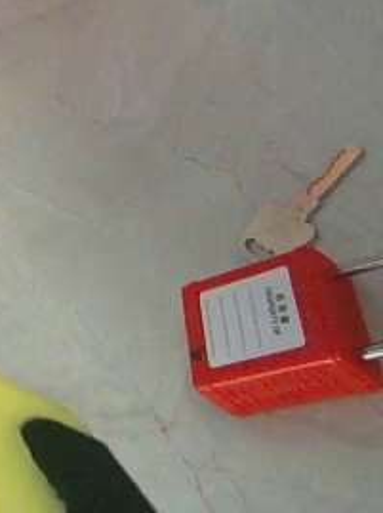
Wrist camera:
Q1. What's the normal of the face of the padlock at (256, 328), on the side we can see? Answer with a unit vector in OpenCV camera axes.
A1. x=-0.57, y=-0.44, z=-0.69

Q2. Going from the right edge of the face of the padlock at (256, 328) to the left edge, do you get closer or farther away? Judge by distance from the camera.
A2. farther away

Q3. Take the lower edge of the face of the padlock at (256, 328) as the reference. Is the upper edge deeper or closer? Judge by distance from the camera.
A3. deeper

